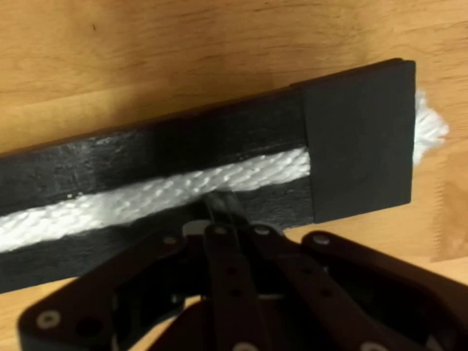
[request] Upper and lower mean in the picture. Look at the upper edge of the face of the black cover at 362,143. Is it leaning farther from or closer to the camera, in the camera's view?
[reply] closer
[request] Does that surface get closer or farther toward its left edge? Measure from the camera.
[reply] closer
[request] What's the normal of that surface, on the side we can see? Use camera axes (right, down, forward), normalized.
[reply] (0.23, 0.30, -0.93)
